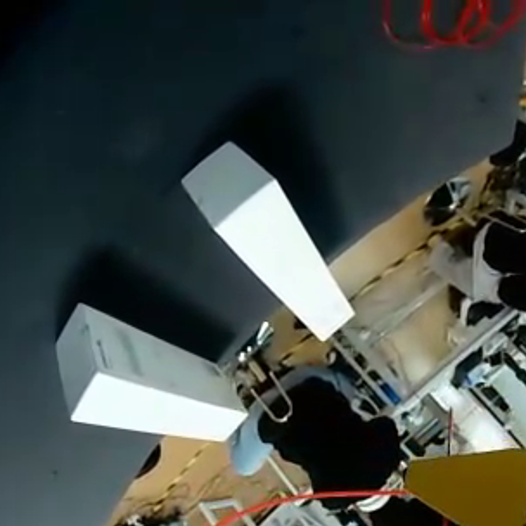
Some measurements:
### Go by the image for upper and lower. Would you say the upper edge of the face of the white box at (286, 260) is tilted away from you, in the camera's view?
No

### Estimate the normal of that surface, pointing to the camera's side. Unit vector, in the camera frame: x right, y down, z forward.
x=0.45, y=0.57, z=-0.69

